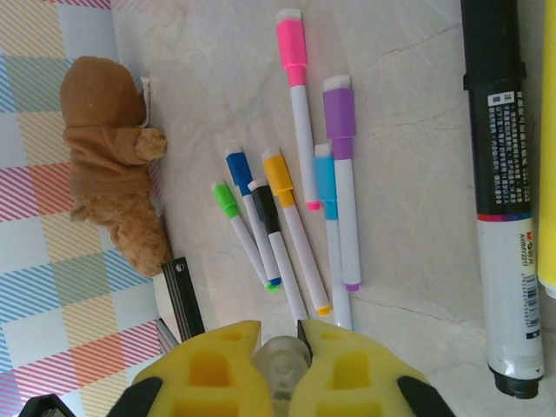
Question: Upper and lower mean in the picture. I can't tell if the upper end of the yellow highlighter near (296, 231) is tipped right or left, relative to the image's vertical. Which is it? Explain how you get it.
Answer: Ends: upper (270, 149); lower (324, 315)
Result: left

